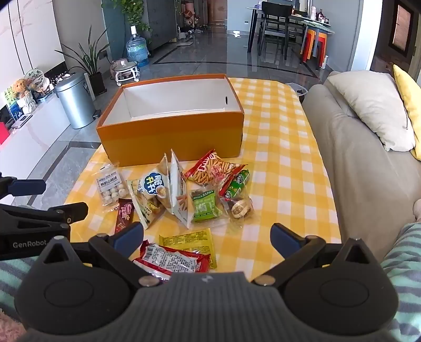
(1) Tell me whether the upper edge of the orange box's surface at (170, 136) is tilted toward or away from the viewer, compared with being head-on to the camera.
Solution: Toward
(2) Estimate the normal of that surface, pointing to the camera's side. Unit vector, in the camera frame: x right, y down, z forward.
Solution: x=0.09, y=0.74, z=-0.67
